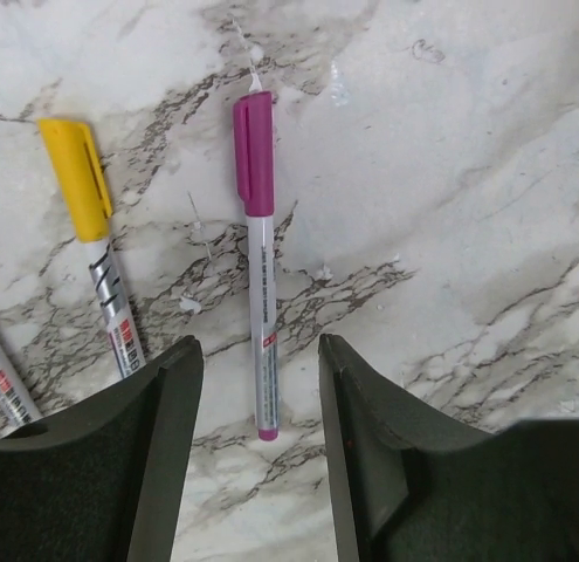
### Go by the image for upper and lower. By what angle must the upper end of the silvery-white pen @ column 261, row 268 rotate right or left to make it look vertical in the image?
Turn it 3° right.

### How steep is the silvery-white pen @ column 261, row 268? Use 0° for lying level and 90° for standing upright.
2°.

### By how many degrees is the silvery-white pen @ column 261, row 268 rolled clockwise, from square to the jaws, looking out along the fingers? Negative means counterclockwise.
-2

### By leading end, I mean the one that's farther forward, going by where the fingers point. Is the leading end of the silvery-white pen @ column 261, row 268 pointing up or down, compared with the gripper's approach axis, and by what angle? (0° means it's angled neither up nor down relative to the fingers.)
63° up.

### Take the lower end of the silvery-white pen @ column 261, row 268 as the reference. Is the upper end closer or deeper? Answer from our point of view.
Closer.

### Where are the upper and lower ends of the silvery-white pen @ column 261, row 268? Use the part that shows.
column 253, row 92 and column 269, row 439

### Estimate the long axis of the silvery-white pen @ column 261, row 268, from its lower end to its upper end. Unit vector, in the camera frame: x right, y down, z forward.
[-0.02, -0.92, -0.38]

